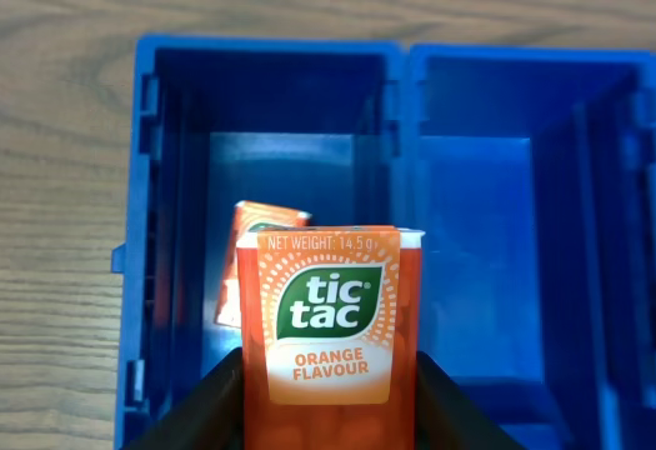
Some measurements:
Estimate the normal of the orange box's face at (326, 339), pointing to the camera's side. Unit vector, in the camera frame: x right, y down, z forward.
[0.00, 0.03, -1.00]

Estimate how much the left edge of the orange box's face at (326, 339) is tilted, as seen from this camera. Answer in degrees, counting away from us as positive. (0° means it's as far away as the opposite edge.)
0

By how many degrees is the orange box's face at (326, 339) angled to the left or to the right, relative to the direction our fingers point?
3° to the right

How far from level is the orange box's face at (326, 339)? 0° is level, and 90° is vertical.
10°

